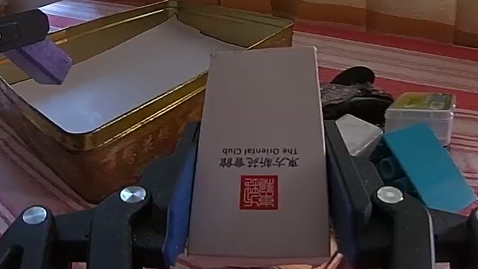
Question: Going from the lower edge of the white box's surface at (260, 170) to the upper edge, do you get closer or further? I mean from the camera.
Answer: Further

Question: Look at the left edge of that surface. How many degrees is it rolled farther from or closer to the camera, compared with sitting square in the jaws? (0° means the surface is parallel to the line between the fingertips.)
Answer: 4° farther

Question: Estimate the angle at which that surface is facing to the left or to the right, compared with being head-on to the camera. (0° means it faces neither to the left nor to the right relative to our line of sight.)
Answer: 3° left

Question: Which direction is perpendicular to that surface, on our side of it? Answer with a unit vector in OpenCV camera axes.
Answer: [-0.11, -0.43, -0.90]

